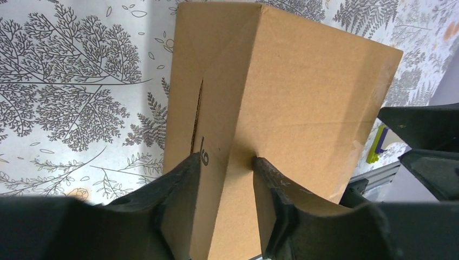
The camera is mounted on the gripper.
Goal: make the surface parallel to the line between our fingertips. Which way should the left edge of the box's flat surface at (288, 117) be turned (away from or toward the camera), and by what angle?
Turn it away from the camera by 32 degrees.

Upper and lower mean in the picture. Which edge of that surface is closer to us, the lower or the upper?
Upper.

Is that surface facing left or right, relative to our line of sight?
Right.

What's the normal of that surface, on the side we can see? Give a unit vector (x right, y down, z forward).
x=0.53, y=0.39, z=-0.75

